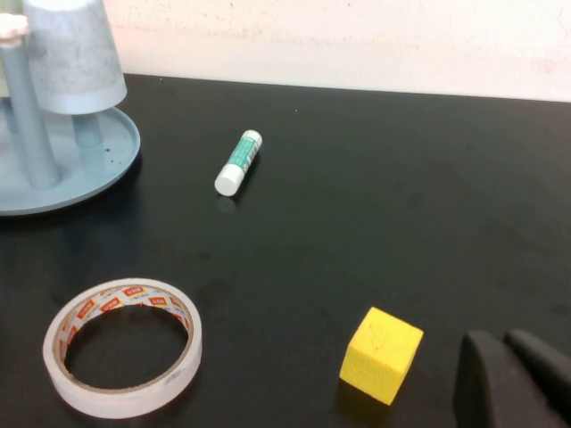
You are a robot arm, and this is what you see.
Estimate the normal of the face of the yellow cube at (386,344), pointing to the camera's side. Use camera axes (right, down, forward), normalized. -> (0.12, -0.76, -0.64)
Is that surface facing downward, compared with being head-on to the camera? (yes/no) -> No
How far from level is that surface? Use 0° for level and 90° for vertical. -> 1 degree
